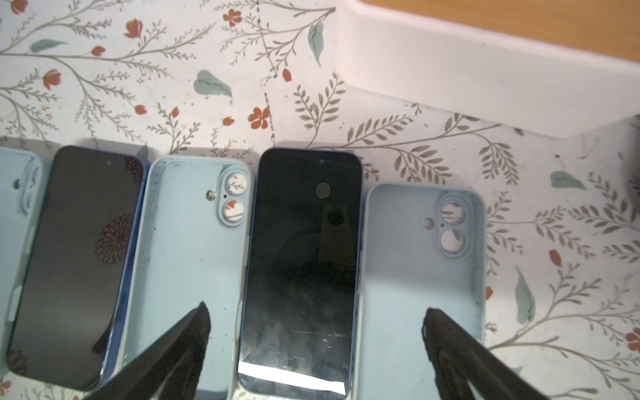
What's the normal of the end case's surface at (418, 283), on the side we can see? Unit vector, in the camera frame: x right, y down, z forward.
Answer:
(-0.04, -0.10, -0.99)
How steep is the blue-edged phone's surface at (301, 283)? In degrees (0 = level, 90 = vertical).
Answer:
3 deg
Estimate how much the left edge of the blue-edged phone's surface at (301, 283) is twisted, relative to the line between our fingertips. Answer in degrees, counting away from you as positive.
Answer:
3
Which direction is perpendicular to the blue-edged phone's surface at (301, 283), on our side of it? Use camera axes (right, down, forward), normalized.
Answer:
(-0.05, -0.05, -1.00)
